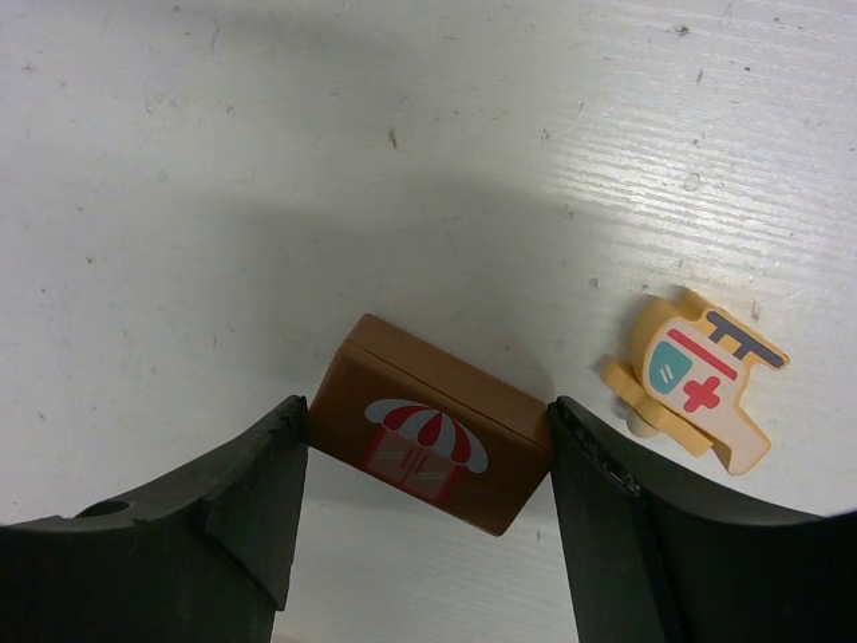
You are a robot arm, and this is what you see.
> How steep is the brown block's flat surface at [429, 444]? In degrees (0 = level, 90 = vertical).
2 deg
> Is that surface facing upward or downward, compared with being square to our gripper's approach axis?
upward
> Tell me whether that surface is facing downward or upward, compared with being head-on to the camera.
downward
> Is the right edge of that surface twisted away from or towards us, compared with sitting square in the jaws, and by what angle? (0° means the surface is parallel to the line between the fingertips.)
towards us by 8 deg
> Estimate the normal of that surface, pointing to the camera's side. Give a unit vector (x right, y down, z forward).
[-0.14, 0.29, -0.95]
